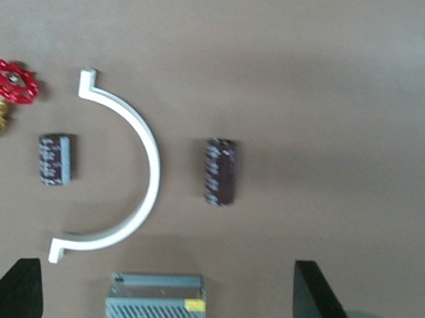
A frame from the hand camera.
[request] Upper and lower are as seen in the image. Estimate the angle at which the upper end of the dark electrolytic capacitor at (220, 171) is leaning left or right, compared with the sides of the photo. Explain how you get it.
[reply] Ends: upper (220, 138); lower (220, 204)
Result: 1° right
